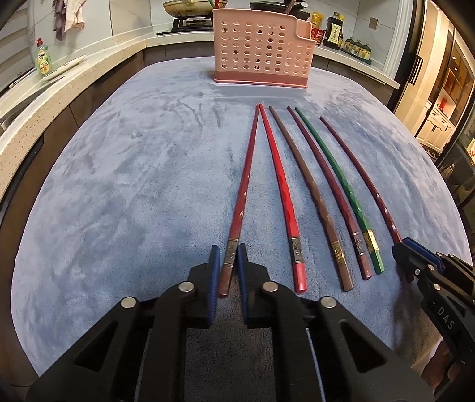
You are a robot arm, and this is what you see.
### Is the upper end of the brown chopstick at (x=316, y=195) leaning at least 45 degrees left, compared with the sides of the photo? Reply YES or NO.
NO

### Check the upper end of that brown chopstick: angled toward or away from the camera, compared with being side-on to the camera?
Away

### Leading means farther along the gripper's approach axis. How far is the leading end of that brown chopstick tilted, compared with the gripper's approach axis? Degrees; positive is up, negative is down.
40

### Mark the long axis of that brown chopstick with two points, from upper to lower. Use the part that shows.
(x=269, y=106) and (x=348, y=291)

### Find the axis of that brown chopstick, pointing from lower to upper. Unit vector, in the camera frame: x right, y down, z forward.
(-0.14, -0.82, 0.56)

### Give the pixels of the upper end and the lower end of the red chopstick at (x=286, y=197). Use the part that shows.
(x=260, y=103) and (x=301, y=292)

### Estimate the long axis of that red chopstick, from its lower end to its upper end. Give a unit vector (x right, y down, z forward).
(-0.04, -0.82, 0.57)

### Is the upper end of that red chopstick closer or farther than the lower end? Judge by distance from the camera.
Farther

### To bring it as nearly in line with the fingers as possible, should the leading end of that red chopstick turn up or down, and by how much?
Turn it 40 degrees down

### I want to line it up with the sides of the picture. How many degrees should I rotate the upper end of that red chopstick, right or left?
Turn it 12 degrees right

